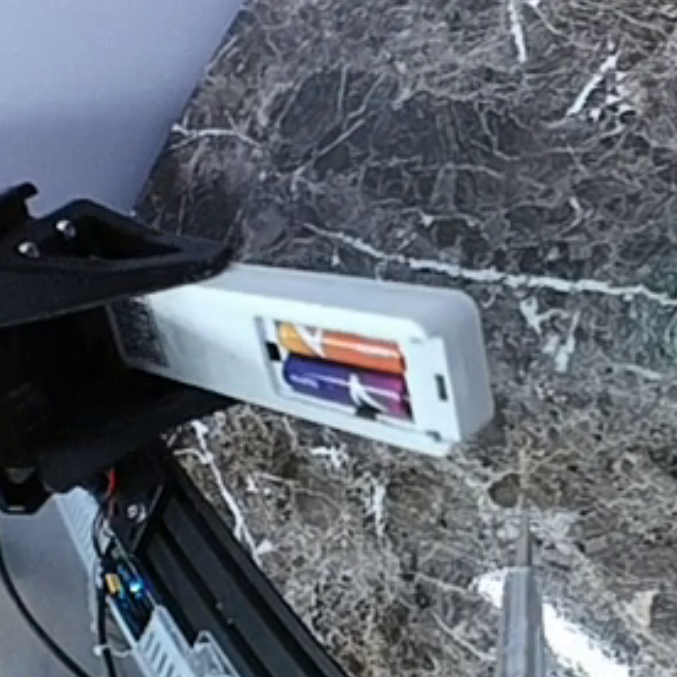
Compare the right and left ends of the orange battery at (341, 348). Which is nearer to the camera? Right
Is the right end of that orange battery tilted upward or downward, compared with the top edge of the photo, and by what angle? Down by 11 degrees
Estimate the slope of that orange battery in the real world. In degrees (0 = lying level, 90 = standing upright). 7 degrees
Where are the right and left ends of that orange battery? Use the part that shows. (405, 361) and (276, 335)
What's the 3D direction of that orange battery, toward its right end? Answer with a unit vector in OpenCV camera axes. (0.72, 0.14, -0.68)
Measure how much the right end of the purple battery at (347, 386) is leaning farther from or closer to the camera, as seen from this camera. Closer by 42 degrees
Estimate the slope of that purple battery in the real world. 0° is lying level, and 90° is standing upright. 7 degrees
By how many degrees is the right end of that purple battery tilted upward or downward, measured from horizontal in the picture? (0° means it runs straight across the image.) Down by 14 degrees
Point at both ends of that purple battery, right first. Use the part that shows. (414, 402) and (281, 370)
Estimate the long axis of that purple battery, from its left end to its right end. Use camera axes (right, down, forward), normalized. (0.72, 0.14, -0.68)
